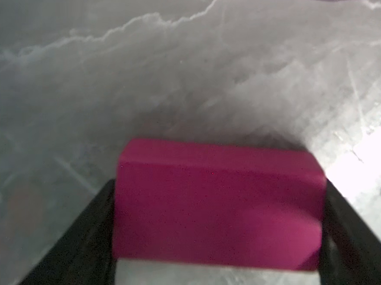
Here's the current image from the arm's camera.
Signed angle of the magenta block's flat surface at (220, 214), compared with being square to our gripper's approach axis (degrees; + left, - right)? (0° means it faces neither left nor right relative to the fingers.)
0
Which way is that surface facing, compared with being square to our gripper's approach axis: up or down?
Up
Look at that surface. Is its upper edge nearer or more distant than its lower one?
Nearer
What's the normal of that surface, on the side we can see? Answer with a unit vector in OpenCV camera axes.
(-0.11, 0.31, -0.95)
